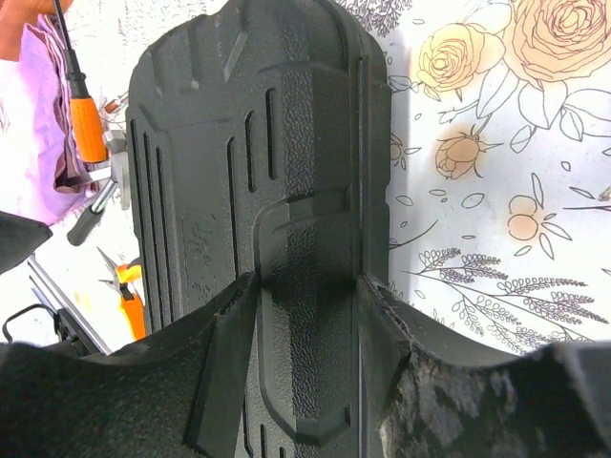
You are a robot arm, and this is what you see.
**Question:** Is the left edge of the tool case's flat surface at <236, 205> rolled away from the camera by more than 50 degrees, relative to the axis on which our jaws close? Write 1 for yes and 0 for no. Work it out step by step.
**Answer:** Normal (right, down, forward): (-0.67, 0.14, -0.73)
Line between the fingertips: (1.00, 0.00, -0.02)
Result: 0

